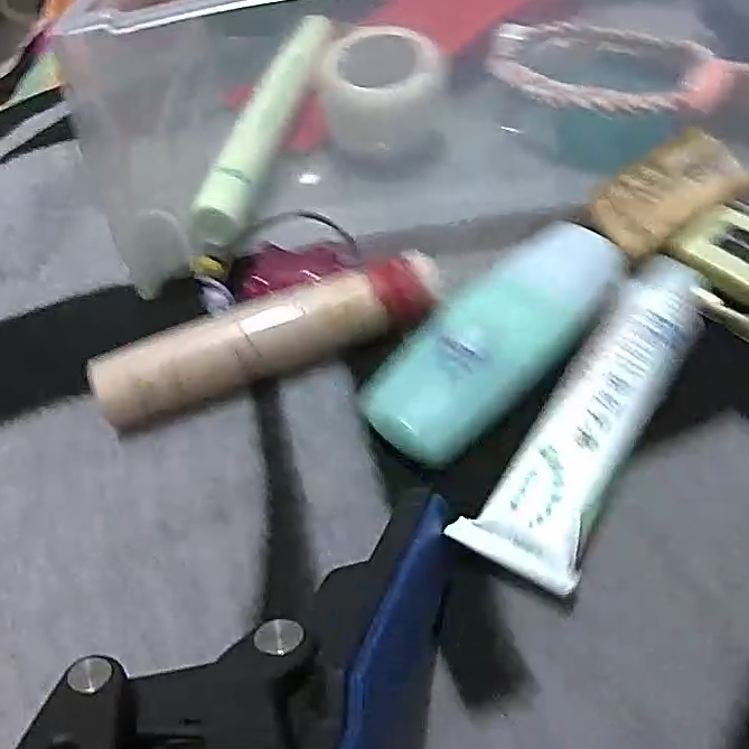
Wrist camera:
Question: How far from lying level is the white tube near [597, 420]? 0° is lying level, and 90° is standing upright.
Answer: 4 degrees

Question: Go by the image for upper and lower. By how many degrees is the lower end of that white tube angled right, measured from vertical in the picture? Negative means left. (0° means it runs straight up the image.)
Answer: -30

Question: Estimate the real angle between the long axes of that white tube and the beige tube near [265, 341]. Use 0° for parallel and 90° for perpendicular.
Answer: 32 degrees

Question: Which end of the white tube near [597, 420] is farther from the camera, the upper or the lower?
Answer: the upper end

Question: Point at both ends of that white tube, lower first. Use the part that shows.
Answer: [507, 571] and [686, 267]

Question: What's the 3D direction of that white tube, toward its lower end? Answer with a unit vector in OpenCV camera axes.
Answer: x=-0.60, y=0.71, z=-0.38

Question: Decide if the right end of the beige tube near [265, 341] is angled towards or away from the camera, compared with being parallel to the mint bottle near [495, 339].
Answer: towards the camera

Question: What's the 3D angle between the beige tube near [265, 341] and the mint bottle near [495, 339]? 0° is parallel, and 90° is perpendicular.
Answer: 24 degrees

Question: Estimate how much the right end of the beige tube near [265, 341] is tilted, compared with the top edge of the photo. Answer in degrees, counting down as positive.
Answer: -21

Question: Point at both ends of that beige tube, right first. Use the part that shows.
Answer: [439, 277] and [95, 409]

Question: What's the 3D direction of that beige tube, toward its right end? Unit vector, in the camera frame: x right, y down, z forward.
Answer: x=0.93, y=-0.36, z=0.10

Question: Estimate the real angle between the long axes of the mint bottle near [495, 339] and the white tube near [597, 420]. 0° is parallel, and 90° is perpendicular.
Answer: 9 degrees

